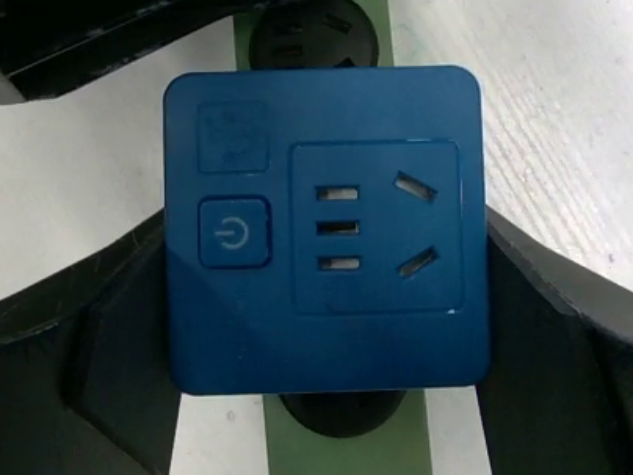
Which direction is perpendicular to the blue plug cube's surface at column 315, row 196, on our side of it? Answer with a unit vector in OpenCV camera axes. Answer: [-0.03, 0.07, -1.00]
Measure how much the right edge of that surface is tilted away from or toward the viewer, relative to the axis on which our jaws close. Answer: 0 degrees.
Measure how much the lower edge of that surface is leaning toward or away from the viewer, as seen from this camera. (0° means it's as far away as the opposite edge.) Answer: 0 degrees.
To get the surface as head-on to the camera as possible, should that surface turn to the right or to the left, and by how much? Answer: Turn it 2 degrees right.
